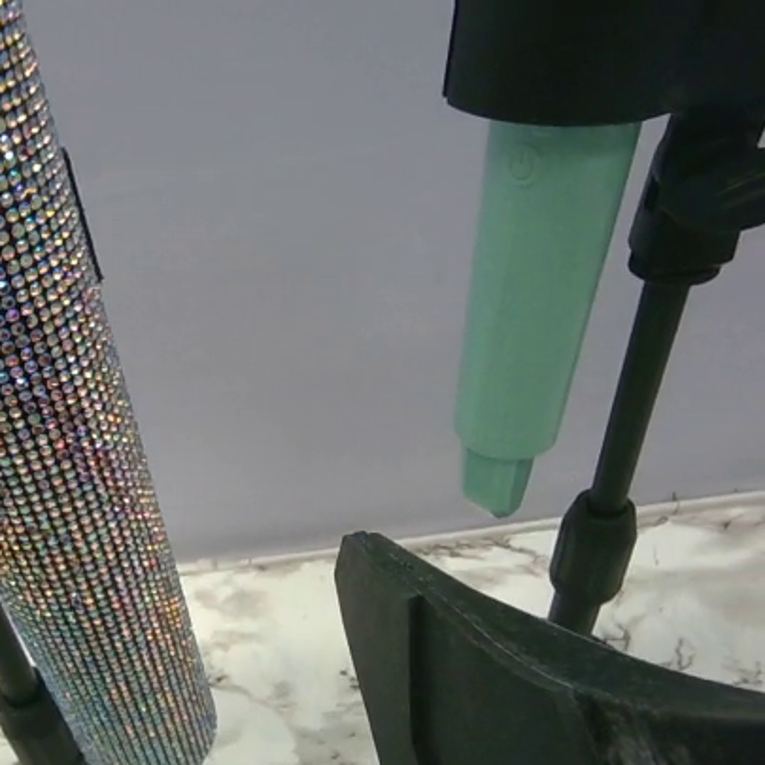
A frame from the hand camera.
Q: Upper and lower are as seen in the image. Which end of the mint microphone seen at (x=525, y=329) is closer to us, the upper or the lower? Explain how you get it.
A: Ends: upper (x=567, y=122); lower (x=487, y=514)
Axis, lower to upper (right, down, forward): [0.04, -0.80, -0.59]
Result: The upper end
